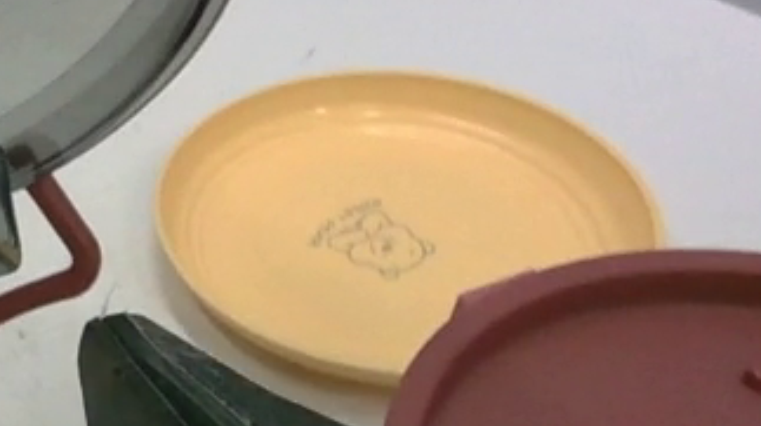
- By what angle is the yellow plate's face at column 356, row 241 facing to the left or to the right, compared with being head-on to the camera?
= right by 8°
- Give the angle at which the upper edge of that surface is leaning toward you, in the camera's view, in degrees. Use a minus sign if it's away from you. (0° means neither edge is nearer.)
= -46
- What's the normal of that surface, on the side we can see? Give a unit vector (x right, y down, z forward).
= [0.10, -0.73, -0.67]
